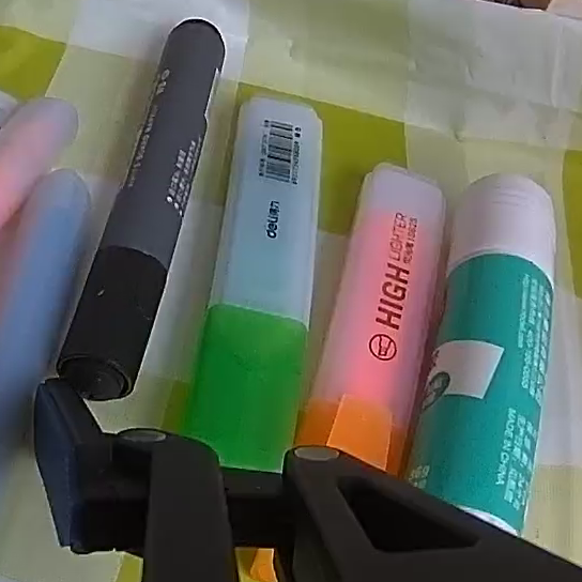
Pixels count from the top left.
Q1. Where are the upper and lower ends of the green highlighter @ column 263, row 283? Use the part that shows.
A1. column 282, row 98 and column 231, row 466

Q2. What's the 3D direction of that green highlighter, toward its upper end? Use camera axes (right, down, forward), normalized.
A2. [0.08, -0.79, 0.61]

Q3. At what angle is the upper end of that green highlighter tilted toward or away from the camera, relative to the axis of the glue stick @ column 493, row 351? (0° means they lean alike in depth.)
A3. 1° toward the camera.

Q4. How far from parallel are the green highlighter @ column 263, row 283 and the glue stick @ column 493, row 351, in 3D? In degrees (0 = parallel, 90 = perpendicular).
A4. 10°.

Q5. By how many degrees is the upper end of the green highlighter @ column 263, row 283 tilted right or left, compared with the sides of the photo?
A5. 8° right.

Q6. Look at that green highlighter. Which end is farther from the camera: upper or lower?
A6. The upper end.

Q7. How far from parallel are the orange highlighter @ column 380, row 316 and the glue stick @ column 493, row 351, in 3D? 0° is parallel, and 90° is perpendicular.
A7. 1°.

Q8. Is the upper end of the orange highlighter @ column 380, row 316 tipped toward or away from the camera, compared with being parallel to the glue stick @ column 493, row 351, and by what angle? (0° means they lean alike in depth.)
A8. 0°.

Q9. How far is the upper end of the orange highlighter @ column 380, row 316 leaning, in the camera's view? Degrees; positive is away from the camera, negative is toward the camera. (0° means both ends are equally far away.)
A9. 40

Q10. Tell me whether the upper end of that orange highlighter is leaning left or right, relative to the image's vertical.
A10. Right.

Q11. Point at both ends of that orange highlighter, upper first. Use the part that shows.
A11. column 406, row 168 and column 343, row 463

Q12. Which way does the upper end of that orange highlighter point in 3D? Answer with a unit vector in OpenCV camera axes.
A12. [0.23, -0.74, 0.63]

